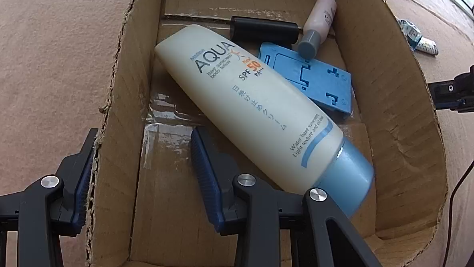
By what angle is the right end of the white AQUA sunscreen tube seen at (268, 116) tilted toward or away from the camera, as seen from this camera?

6° toward the camera.

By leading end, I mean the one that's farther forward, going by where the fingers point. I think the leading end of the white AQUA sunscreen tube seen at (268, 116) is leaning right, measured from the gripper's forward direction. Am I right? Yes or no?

No.

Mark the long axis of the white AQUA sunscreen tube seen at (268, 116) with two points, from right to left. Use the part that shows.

(361, 204) and (166, 33)

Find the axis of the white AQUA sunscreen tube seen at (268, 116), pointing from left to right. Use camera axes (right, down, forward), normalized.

x=0.73, y=0.67, z=-0.13

